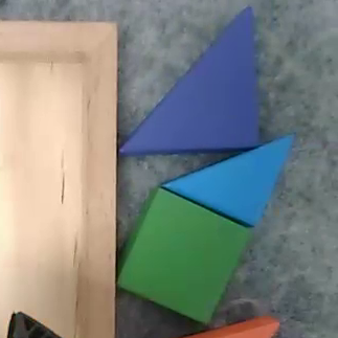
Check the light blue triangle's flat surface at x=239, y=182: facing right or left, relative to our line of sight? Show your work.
Normal (right, down, forward): [0.34, -0.15, -0.93]
Result: right
